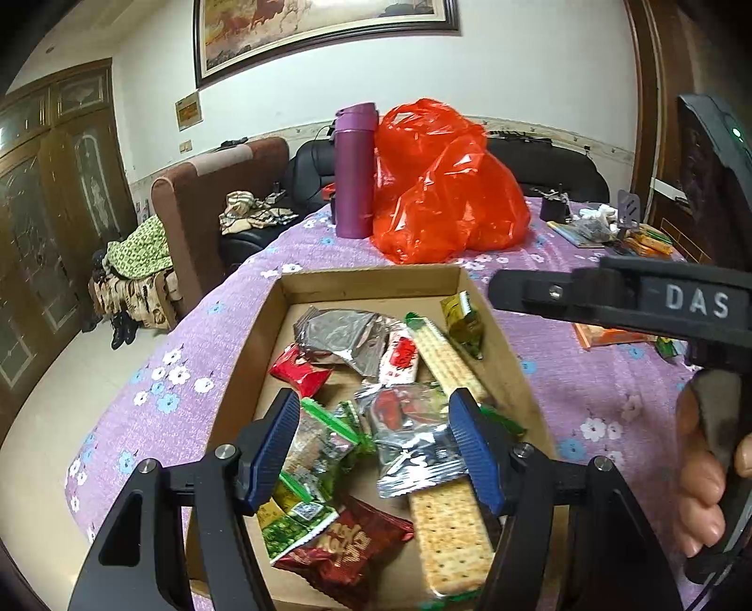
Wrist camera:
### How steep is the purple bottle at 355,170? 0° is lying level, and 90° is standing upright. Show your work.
Ends: upper 356,102; lower 356,238
Axis, lower to upper (right, down, forward): (0.01, -0.88, -0.47)
Up: (-0.03, -0.81, -0.58)
Result: 82 degrees

